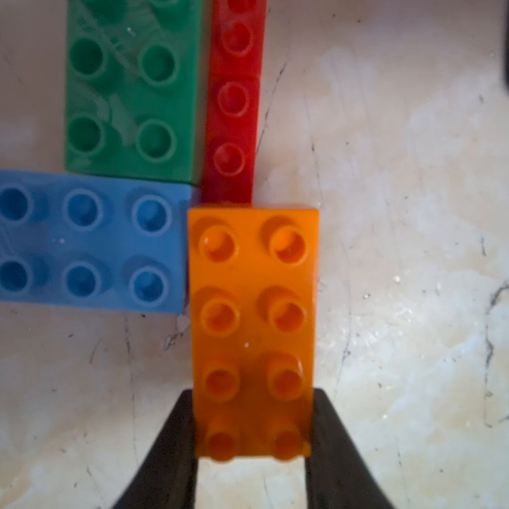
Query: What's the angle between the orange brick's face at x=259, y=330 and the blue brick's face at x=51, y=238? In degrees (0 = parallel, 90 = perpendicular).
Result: 3°
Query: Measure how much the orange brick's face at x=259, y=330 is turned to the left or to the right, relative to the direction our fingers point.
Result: right by 1°
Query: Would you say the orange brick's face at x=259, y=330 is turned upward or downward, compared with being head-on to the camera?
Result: down
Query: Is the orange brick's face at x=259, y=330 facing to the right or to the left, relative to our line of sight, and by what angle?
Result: right by 3°
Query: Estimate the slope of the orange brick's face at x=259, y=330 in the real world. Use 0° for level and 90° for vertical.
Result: 4°
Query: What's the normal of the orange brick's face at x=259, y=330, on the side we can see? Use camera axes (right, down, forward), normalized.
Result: (0.04, 0.23, -0.97)
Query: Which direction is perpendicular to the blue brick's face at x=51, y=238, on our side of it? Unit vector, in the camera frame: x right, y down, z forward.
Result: (0.00, 0.18, -0.98)
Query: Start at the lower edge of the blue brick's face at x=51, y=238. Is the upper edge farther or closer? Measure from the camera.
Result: closer
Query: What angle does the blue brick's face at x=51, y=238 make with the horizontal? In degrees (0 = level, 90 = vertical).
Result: 3°
